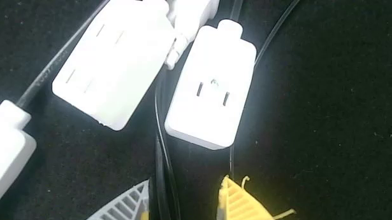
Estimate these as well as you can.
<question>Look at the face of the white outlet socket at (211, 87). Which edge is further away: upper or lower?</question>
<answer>Upper.</answer>
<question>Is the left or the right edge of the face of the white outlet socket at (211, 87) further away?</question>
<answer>Right.</answer>
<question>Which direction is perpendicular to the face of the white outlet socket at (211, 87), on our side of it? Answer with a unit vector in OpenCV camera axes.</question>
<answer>[0.20, -0.24, -0.95]</answer>
